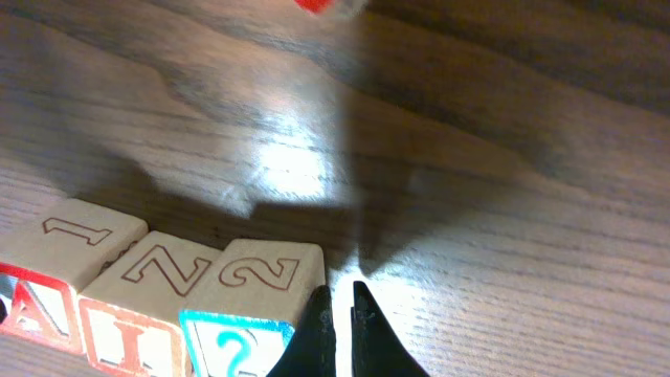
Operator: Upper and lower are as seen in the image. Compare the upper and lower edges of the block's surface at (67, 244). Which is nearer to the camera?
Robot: Lower.
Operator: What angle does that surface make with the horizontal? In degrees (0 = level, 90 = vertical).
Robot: 79°.
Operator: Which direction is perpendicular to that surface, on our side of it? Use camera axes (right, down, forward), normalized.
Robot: [0.14, -0.77, -0.62]
